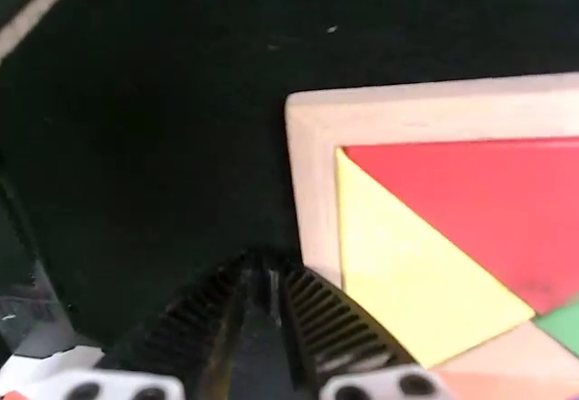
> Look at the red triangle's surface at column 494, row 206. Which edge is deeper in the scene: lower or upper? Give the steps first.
Normal (right, down, forward): (-0.13, 0.63, -0.76)
Result: Lower.
